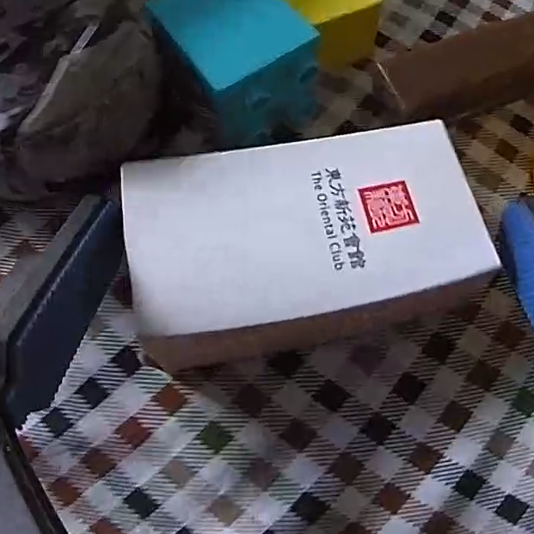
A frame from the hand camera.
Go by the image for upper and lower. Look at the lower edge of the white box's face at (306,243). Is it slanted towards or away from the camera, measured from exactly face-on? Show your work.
Normal (right, down, forward): [-0.02, -0.28, -0.96]
Result: towards

